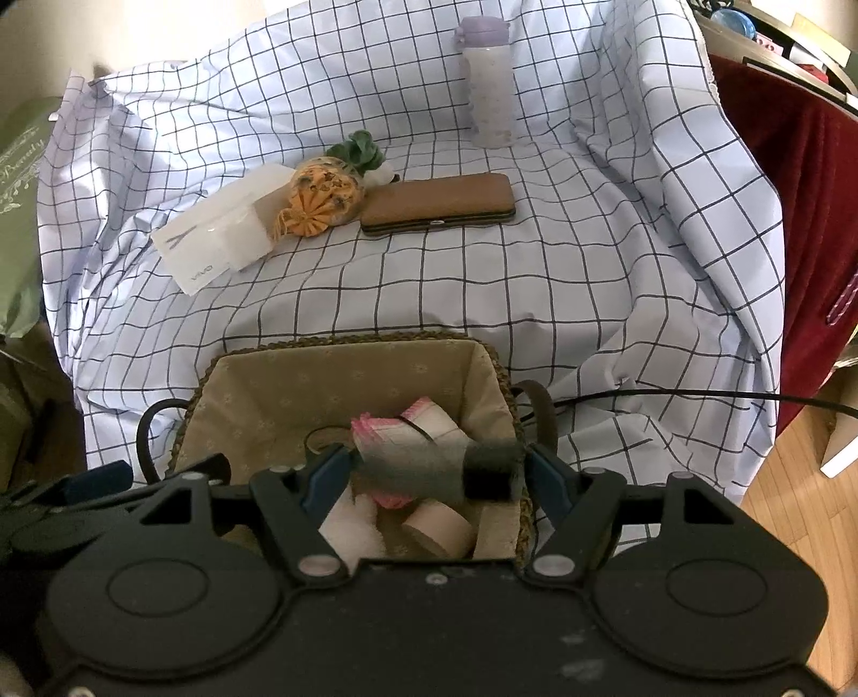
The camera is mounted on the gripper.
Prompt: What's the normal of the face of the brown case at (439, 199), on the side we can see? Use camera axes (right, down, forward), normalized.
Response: (-0.15, -0.60, -0.78)

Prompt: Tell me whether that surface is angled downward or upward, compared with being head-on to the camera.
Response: Upward

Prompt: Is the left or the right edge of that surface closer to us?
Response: The right edge

